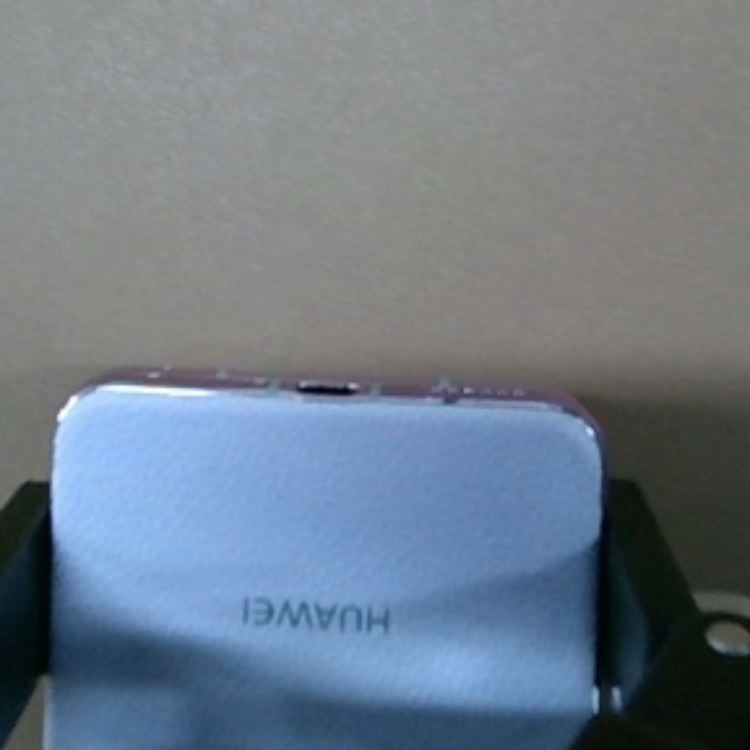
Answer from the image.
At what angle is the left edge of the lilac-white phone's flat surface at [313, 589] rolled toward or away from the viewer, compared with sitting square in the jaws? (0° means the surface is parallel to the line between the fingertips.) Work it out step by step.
Normal (right, down, forward): x=-0.06, y=0.14, z=-0.99
Line between the fingertips: x=1.00, y=-0.02, z=-0.02
Result: 2° away from the viewer
